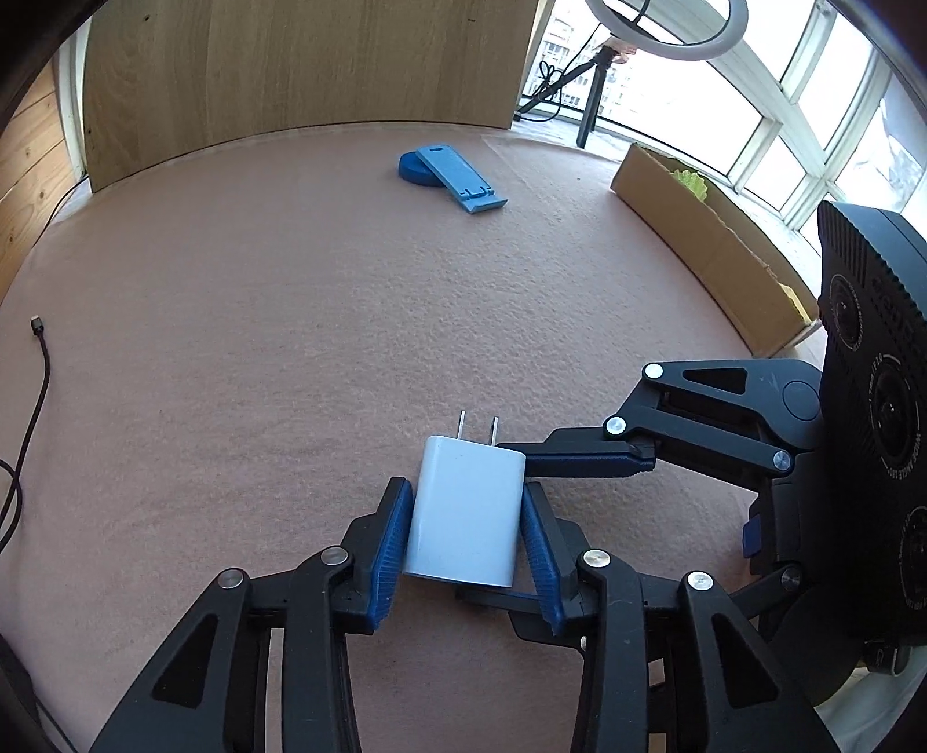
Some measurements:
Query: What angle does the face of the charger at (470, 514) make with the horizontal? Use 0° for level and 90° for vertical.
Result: 4 degrees.
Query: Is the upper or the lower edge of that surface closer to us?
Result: Lower.
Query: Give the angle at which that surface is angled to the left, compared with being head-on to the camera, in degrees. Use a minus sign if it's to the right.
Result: -9
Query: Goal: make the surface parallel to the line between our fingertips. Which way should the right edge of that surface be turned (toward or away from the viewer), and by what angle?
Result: Turn it toward the viewer by 7 degrees.
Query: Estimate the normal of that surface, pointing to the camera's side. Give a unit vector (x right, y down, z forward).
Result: (0.14, -0.55, -0.83)
